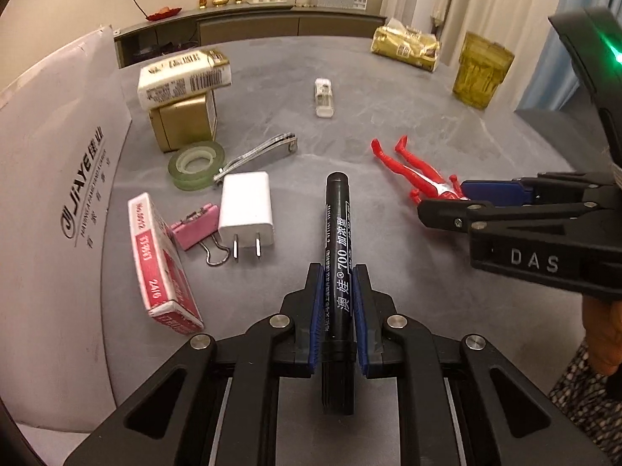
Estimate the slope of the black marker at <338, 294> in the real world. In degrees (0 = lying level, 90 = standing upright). 0 degrees
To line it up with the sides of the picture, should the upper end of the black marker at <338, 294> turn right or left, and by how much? 0 degrees
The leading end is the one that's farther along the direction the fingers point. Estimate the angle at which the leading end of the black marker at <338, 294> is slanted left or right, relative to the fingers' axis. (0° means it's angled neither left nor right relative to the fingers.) 0 degrees
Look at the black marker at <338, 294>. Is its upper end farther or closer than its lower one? farther
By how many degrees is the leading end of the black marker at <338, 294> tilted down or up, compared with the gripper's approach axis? 34 degrees up
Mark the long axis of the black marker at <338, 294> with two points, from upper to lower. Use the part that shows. <337, 172> and <339, 414>
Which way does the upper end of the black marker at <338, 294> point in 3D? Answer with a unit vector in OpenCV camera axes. [0.06, -0.82, 0.56]
